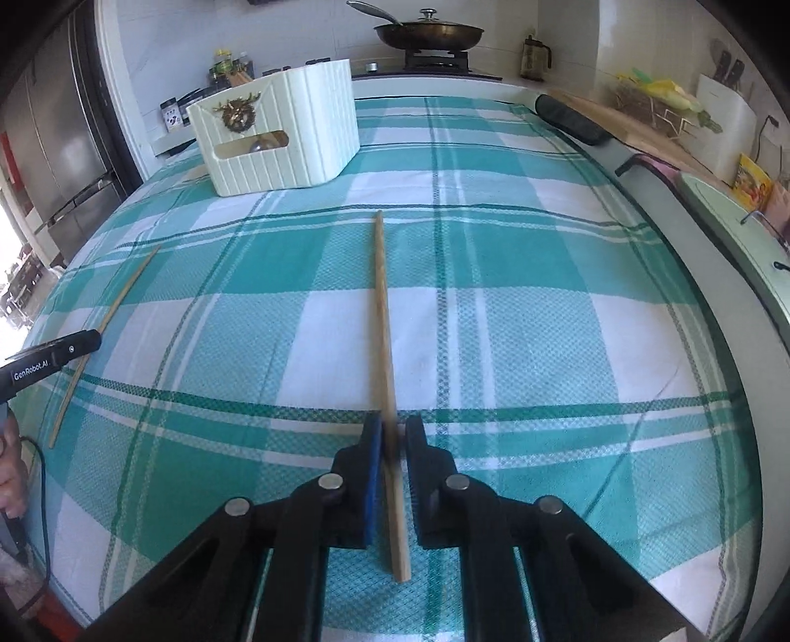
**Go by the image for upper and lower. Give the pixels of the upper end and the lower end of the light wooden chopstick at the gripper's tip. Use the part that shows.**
(x=377, y=211) and (x=400, y=582)

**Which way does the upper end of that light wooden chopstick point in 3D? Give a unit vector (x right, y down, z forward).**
[-0.07, -0.77, 0.63]

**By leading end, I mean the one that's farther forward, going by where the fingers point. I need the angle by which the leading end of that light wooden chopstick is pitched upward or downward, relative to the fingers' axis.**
upward by 40 degrees

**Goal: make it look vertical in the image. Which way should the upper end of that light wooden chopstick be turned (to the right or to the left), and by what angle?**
turn it to the right by 4 degrees

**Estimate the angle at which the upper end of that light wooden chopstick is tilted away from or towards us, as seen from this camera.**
away from us by 38 degrees

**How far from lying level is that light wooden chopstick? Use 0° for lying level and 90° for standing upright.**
1 degree

